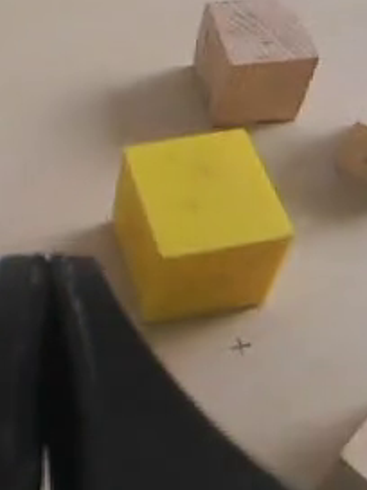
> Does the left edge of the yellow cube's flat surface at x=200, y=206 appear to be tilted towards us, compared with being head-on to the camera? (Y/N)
Y
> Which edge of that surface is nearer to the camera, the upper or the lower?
the lower edge
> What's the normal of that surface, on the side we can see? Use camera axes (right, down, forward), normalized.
x=0.16, y=-0.55, z=-0.82
